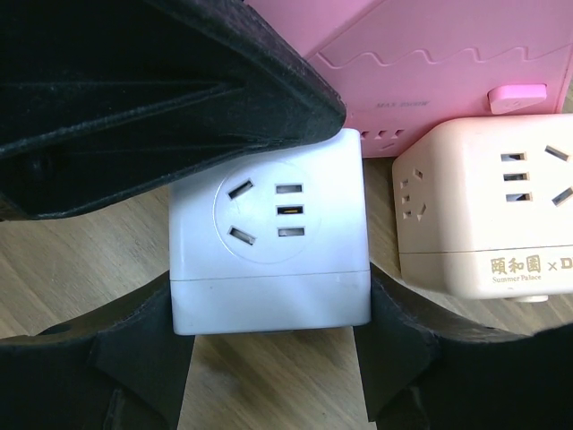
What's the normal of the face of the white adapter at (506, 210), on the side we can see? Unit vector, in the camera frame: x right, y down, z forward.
x=-0.02, y=-0.11, z=-0.99
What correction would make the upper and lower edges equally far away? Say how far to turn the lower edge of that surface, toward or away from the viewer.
turn it 8° away from the viewer
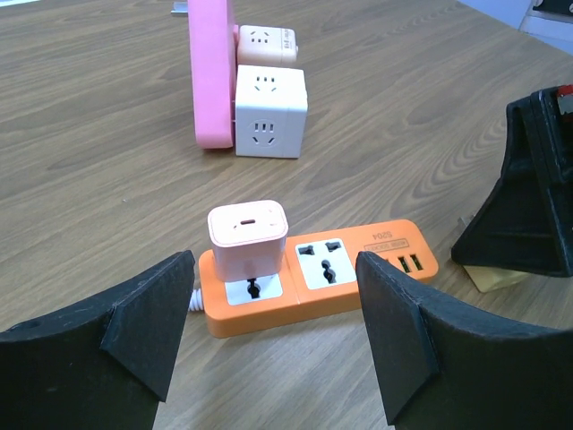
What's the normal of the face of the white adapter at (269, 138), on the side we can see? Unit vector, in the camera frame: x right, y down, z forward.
x=0.06, y=0.78, z=-0.62
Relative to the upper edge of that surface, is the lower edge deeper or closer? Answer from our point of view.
deeper
